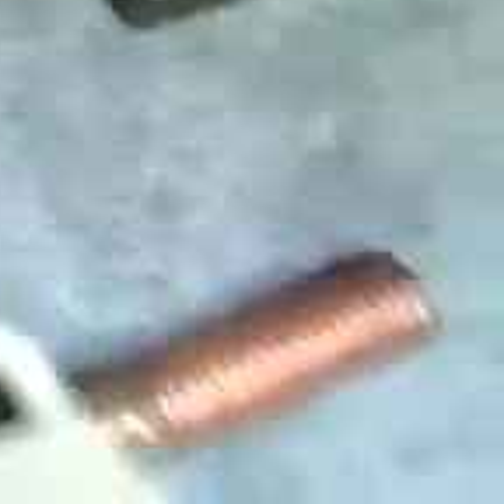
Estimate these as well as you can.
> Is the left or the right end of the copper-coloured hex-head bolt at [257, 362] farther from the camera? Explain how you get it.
Ends: right [421, 286]; left [99, 433]
Axis, left to right (right, down, forward): x=0.86, y=-0.46, z=0.23
Result: right
